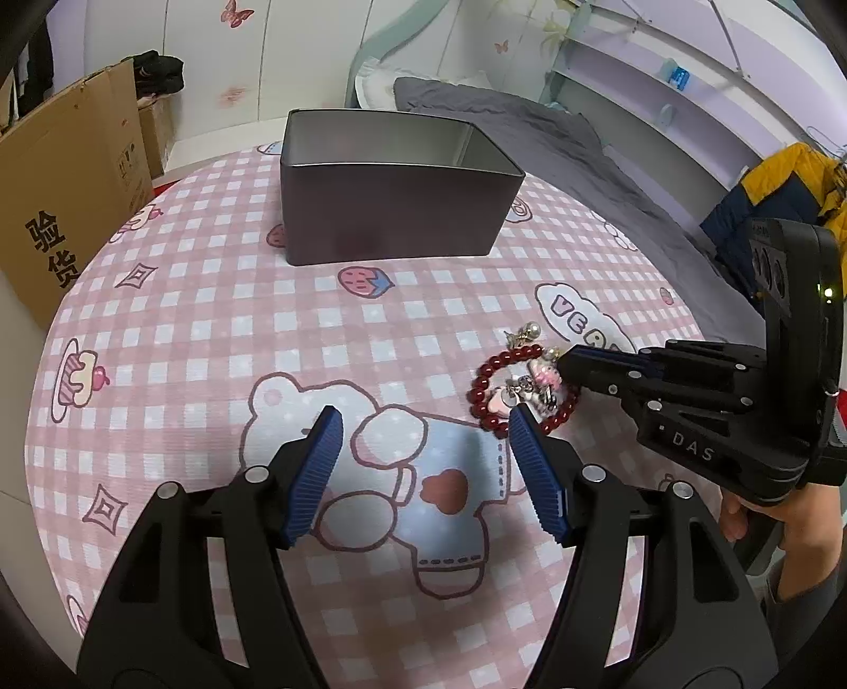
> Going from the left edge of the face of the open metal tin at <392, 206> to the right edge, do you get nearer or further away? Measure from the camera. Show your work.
Normal (right, down, forward): x=0.29, y=0.84, z=-0.47
Result: Further away
